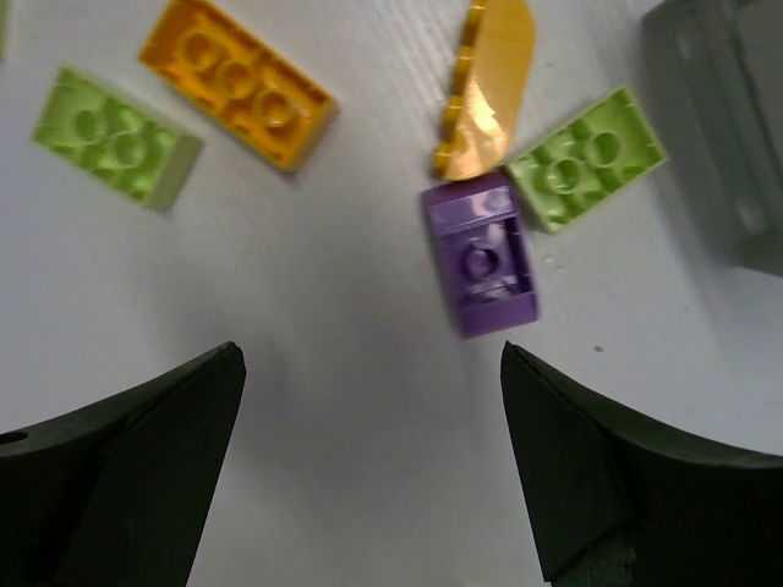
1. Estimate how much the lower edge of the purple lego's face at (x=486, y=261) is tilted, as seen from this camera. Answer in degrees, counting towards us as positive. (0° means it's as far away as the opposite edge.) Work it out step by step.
Normal (right, down, forward): x=-0.02, y=0.20, z=-0.98
Result: -8
